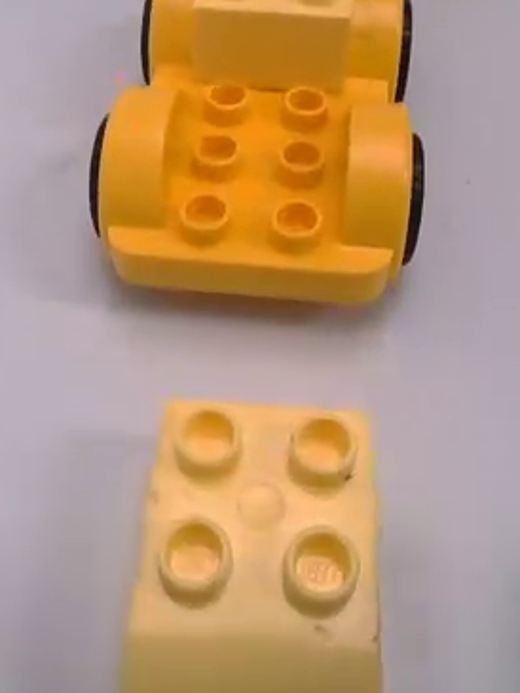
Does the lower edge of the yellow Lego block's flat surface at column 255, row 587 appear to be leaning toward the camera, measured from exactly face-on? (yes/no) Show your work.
Normal (right, down, forward): (0.05, -0.49, -0.87)
Result: yes
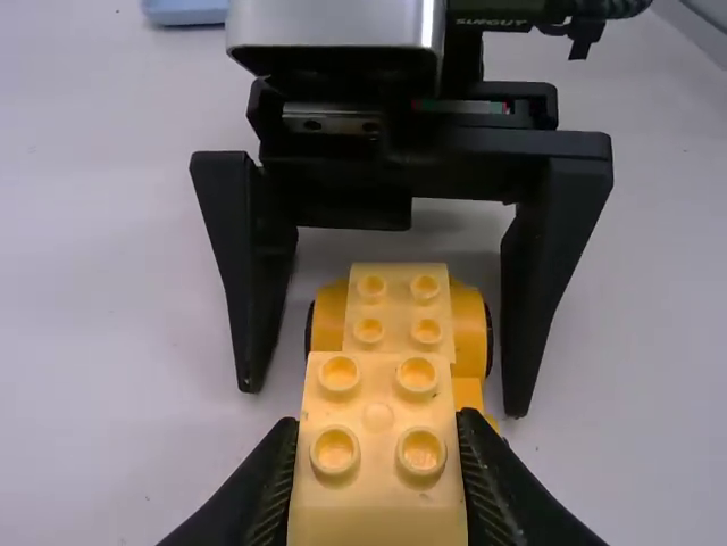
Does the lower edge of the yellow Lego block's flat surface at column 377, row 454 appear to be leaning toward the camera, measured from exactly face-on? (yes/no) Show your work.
Normal (right, down, forward): (-0.03, -0.73, -0.69)
Result: yes
